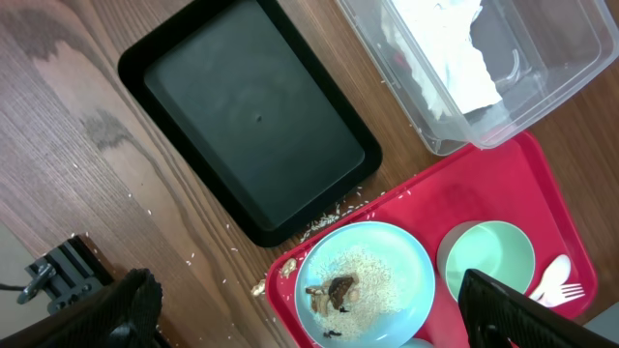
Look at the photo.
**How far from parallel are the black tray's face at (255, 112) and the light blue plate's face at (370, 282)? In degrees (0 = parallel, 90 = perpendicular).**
1 degree

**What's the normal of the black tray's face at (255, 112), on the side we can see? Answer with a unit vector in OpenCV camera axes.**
(0.08, 0.09, -0.99)

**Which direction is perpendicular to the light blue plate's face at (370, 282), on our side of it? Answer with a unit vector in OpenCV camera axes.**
(0.10, 0.09, -0.99)

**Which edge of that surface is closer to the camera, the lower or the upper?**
the upper edge

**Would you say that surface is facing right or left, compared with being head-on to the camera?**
right

